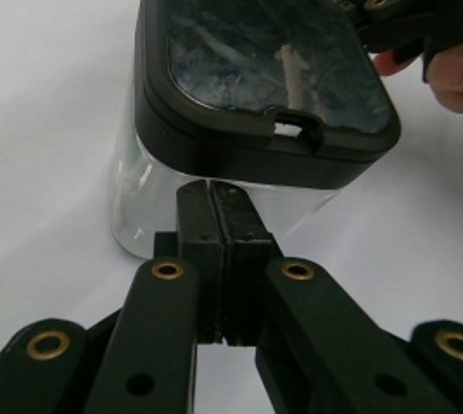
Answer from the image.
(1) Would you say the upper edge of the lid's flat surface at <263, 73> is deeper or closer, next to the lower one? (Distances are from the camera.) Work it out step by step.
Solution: Normal (right, down, forward): x=0.34, y=-0.49, z=-0.81
Result: Deeper
